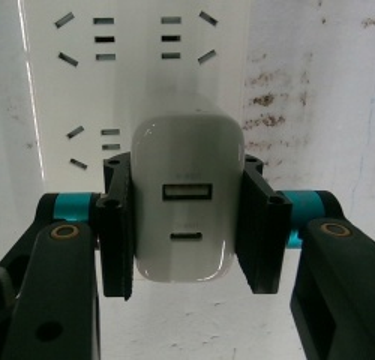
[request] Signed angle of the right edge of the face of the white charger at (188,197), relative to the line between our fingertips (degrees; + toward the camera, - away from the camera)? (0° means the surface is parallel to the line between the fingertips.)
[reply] 1
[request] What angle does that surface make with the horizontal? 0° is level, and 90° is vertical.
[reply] 7 deg
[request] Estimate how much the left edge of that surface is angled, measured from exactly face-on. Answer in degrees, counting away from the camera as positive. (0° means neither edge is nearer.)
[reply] -7
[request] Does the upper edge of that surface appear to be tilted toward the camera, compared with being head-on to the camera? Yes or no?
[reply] Yes
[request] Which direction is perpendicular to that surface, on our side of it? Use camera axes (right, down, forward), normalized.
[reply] x=0.11, y=0.30, z=-0.95
